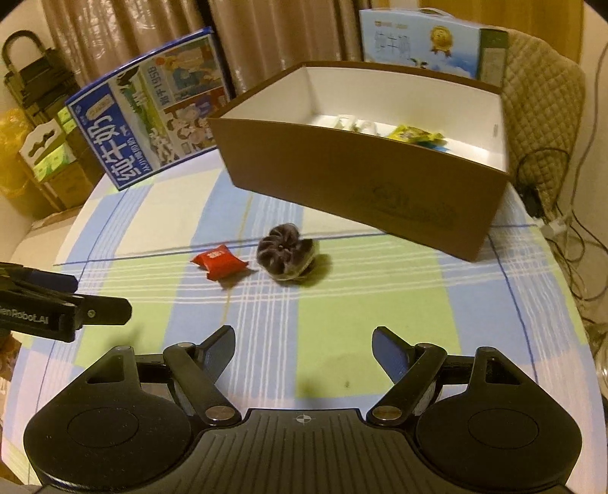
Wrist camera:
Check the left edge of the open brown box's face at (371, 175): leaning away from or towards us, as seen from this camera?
away
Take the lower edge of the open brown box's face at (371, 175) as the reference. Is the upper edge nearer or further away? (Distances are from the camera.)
nearer
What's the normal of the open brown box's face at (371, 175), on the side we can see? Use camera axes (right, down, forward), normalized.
(-0.50, 0.74, -0.45)
